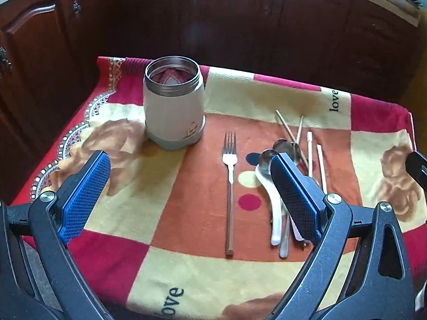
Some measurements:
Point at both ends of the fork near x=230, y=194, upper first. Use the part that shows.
x=229, y=131 and x=229, y=256
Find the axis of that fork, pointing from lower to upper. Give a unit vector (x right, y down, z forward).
[0.03, -0.82, 0.57]
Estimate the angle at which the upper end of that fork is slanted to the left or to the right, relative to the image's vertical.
0 deg
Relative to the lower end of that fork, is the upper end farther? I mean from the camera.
Yes
